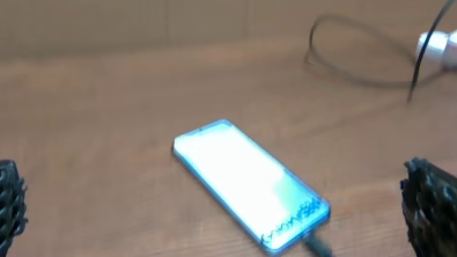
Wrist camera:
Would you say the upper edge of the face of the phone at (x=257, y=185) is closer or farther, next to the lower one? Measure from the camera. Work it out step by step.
Normal (right, down, forward): x=0.05, y=-0.80, z=-0.60
Result: Farther.
